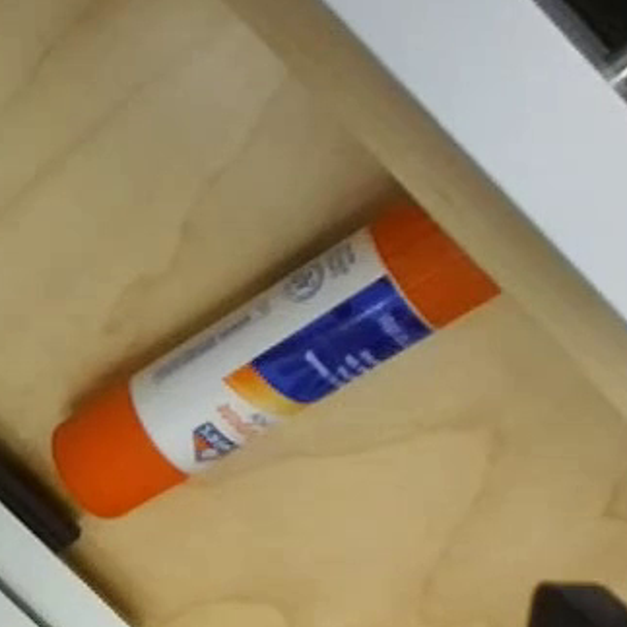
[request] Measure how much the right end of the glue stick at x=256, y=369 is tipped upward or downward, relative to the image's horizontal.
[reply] 32° up
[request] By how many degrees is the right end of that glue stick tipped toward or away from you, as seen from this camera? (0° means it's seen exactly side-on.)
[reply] 22° toward
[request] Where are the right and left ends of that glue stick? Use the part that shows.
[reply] x=464, y=240 and x=65, y=487
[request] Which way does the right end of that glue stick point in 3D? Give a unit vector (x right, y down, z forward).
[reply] x=0.80, y=-0.52, z=-0.32
